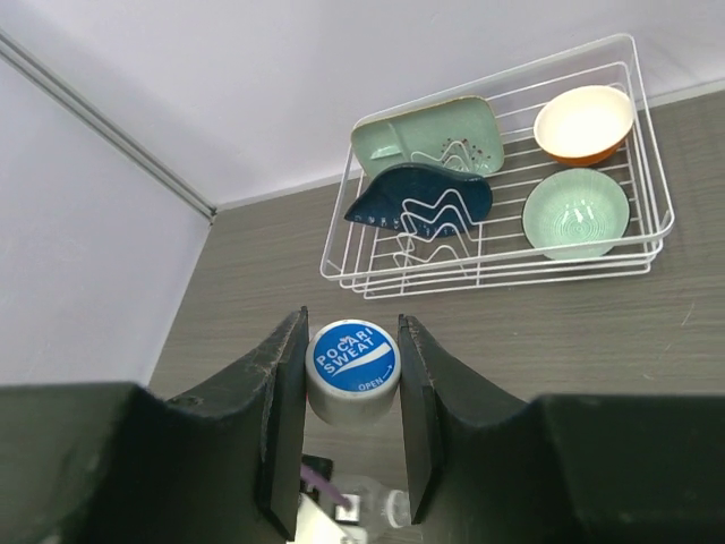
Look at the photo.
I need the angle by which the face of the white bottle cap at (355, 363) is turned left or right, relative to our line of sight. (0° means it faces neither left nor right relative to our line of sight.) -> 7° right
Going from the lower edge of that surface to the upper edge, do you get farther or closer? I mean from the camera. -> farther
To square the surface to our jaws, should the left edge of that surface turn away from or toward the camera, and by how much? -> turn it 6° away from the camera
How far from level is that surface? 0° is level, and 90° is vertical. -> 37°
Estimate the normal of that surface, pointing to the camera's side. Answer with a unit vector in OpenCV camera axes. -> x=0.11, y=-0.72, z=-0.69
